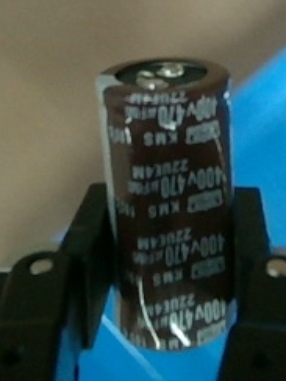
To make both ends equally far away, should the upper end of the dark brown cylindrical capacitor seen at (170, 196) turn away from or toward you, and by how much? Turn it 23 deg away from me.
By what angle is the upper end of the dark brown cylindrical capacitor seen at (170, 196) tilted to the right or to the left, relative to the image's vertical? 3 deg to the left.
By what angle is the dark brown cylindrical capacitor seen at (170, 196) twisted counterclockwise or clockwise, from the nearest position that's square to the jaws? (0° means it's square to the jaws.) 2 deg counterclockwise.
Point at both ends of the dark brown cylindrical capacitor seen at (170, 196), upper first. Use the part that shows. (162, 58) and (179, 350)
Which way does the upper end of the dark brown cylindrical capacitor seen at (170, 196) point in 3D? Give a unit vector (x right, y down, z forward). x=-0.07, y=-0.93, z=-0.37
